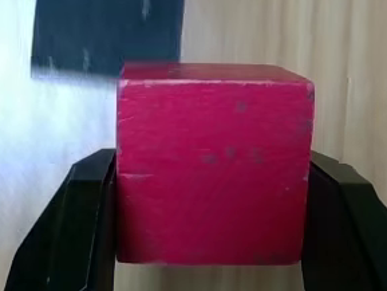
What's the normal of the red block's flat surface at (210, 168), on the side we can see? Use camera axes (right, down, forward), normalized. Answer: [0.07, 0.23, -0.97]
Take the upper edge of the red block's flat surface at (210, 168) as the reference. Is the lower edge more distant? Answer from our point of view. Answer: yes
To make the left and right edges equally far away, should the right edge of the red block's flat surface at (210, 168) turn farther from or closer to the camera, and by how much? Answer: turn it 6° closer to the camera
